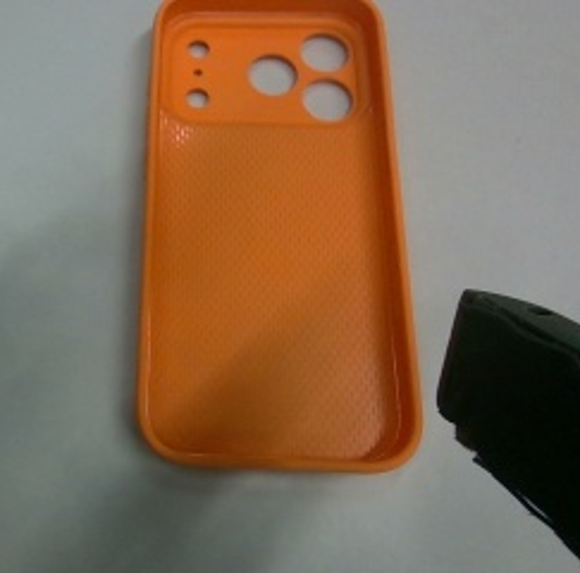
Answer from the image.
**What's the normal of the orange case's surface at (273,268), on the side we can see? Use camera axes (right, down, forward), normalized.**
[0.23, -0.29, -0.93]

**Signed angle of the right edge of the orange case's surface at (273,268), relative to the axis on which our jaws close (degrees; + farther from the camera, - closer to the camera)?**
-2

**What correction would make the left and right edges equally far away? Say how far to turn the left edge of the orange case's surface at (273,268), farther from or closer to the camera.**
turn it 12 degrees farther from the camera

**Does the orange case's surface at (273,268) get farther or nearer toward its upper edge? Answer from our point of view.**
farther

